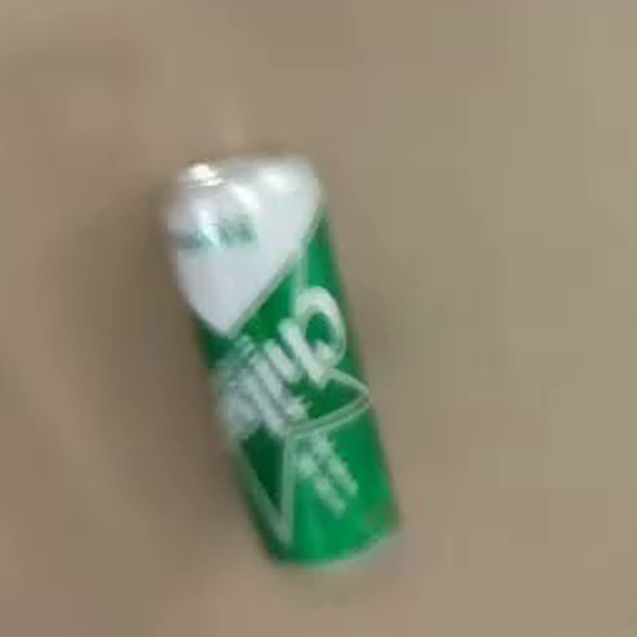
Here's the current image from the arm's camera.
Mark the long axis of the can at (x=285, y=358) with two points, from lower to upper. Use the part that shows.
(x=343, y=560) and (x=234, y=154)
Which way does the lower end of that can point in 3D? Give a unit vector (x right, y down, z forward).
[0.24, 0.94, 0.25]
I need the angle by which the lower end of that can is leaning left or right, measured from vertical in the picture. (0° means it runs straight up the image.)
right by 15 deg
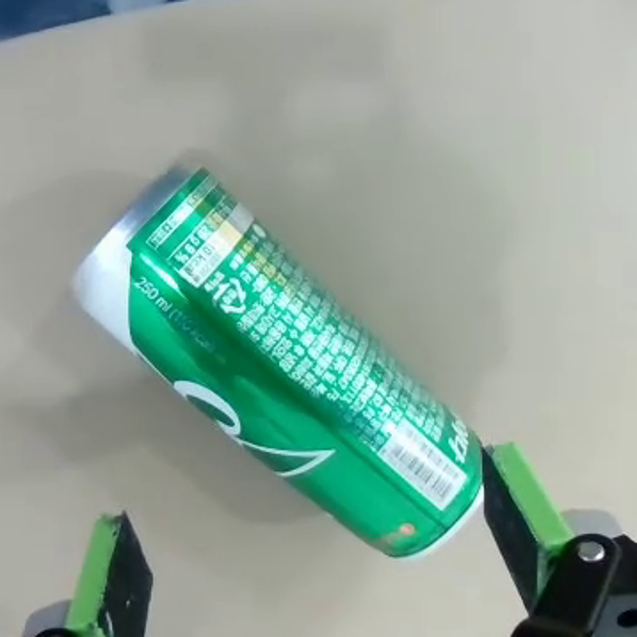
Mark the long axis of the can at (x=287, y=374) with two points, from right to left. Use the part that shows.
(x=461, y=525) and (x=117, y=220)
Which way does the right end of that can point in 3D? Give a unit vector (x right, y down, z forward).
[0.69, 0.65, 0.33]
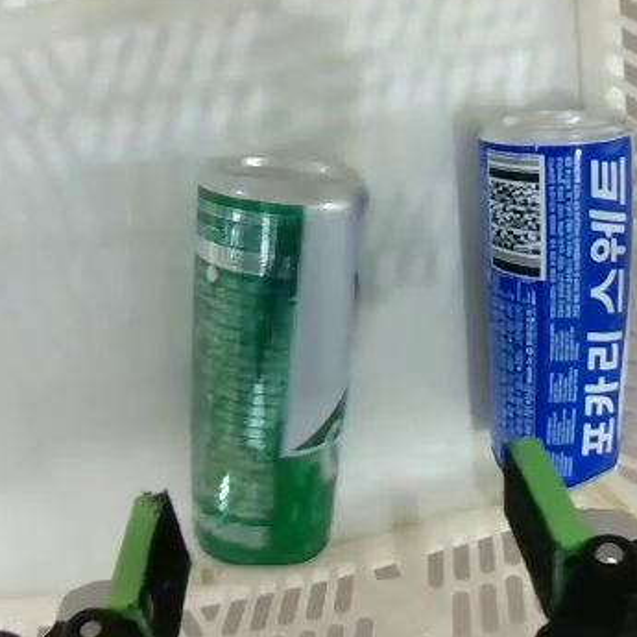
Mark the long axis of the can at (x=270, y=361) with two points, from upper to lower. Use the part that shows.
(x=285, y=157) and (x=256, y=564)
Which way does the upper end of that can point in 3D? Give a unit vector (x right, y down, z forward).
[0.09, -0.91, -0.40]
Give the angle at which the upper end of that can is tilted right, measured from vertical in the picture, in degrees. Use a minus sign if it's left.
4
